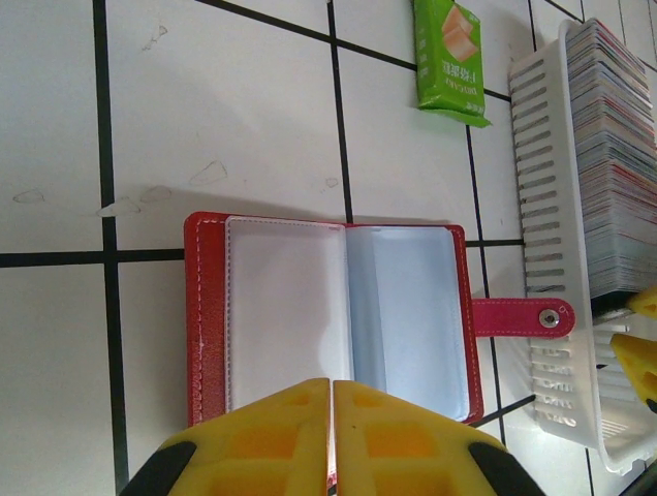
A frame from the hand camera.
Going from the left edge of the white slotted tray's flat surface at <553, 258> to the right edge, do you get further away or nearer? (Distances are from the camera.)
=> nearer
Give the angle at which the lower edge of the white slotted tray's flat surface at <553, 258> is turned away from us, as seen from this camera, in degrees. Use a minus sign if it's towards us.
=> -2
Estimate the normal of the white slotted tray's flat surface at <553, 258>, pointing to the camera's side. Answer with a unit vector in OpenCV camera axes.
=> [-0.94, -0.03, -0.35]
